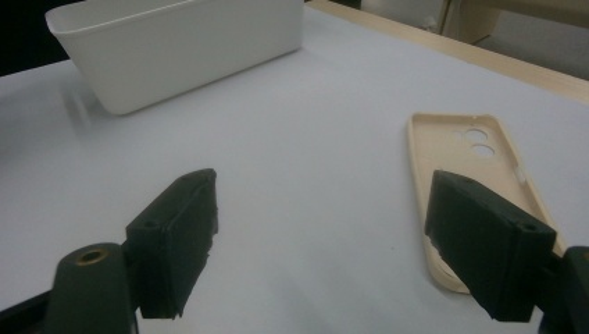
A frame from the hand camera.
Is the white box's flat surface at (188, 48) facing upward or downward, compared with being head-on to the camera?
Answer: Down
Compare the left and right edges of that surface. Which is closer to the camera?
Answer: Left
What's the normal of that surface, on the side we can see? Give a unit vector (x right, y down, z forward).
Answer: x=0.58, y=0.55, z=-0.60
